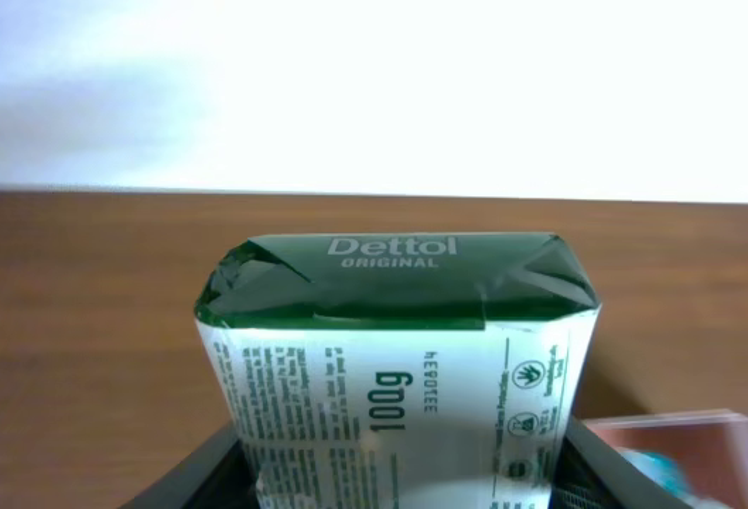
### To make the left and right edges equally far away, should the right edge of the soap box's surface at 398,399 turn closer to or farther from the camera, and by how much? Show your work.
Normal (right, down, forward): [-0.07, 0.45, -0.89]
Result: turn it 1° farther from the camera

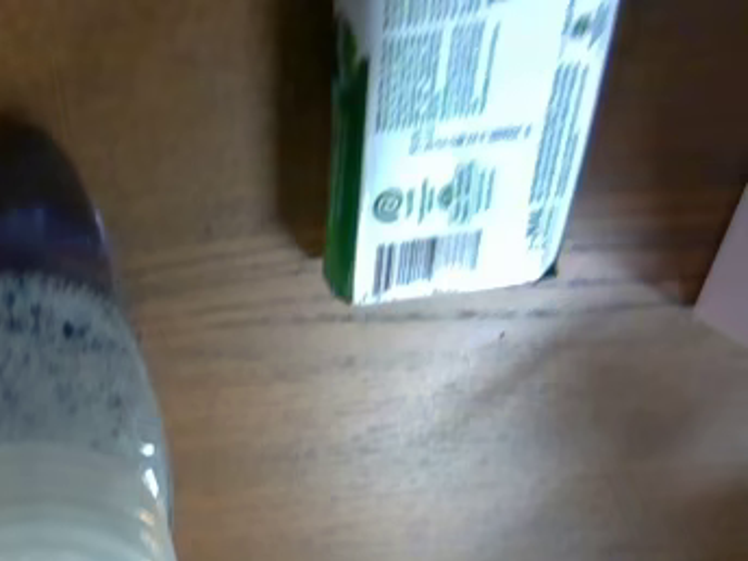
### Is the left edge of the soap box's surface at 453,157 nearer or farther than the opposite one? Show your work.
Normal (right, down, forward): [0.38, 0.41, -0.83]
Result: nearer

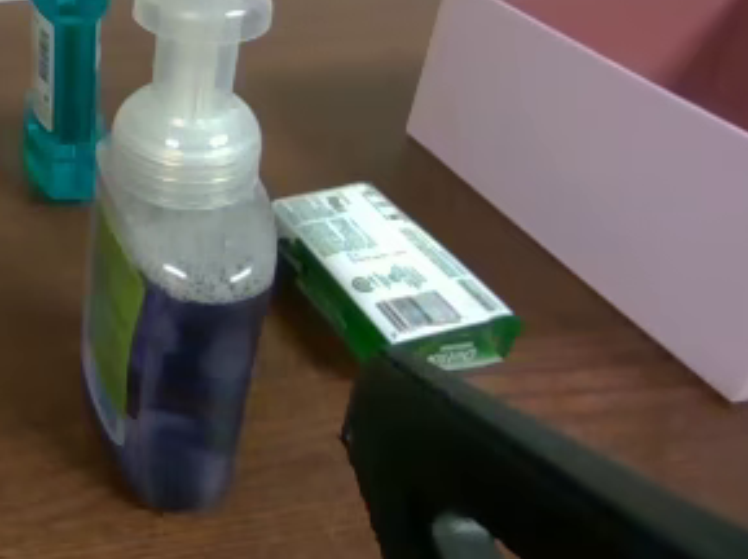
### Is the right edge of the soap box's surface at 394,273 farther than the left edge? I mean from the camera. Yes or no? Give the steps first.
Normal (right, down, forward): [0.20, -0.74, -0.64]
Result: yes

